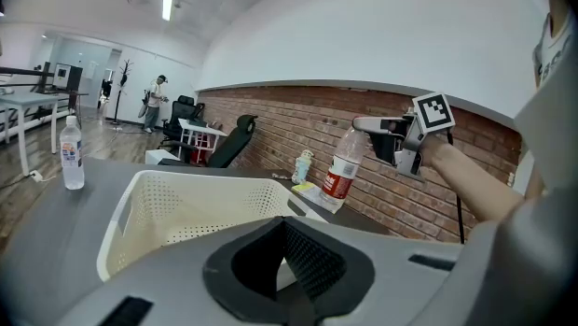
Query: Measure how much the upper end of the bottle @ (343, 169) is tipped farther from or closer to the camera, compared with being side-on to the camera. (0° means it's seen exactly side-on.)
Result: closer to the camera by 12°
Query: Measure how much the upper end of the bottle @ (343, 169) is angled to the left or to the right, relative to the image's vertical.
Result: to the right by 21°
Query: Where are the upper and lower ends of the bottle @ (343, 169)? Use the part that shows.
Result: (357, 129) and (326, 208)
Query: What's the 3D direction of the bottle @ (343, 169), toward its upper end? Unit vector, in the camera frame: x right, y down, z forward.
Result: x=0.29, y=-0.92, z=-0.27
